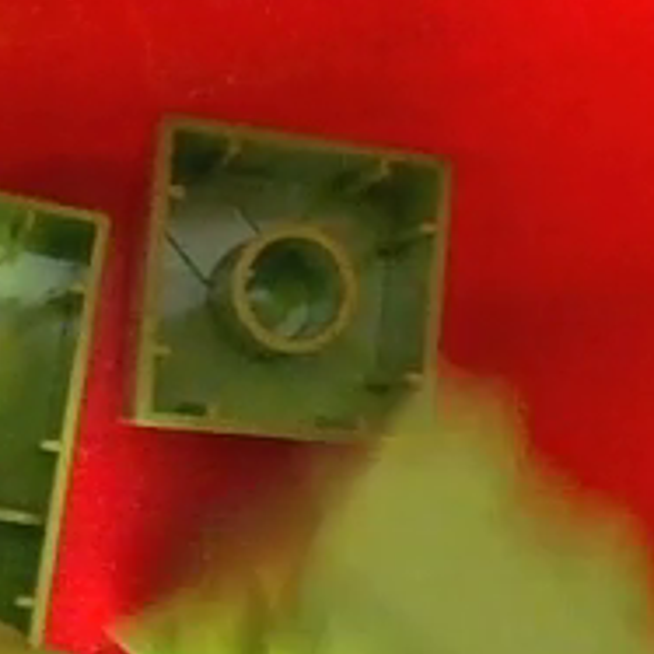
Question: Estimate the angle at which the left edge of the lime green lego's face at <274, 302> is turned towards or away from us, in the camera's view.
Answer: 10° towards

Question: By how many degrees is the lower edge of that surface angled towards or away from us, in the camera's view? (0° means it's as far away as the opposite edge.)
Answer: 1° away

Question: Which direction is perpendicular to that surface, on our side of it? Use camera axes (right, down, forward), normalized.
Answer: [0.21, 0.04, -0.98]

